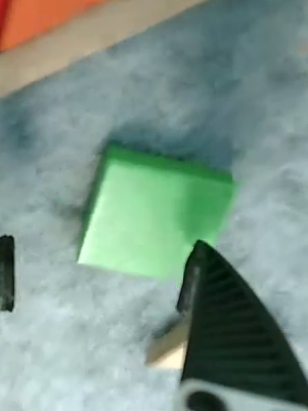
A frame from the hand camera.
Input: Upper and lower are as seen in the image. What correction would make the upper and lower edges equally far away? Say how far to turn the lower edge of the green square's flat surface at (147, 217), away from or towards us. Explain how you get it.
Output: Normal (right, down, forward): x=0.12, y=0.54, z=-0.84
Result: Turn it towards us by 34 degrees.
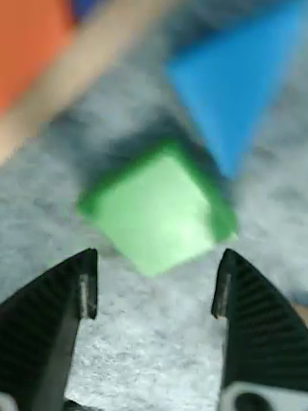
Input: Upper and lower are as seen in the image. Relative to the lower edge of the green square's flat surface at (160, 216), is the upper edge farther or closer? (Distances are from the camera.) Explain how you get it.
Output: Normal (right, down, forward): x=-0.06, y=0.60, z=-0.80
Result: Closer.
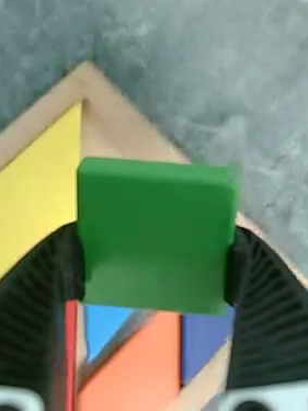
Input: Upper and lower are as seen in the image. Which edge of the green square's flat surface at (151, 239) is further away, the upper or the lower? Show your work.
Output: Normal (right, down, forward): x=-0.12, y=0.42, z=-0.90
Result: Lower.
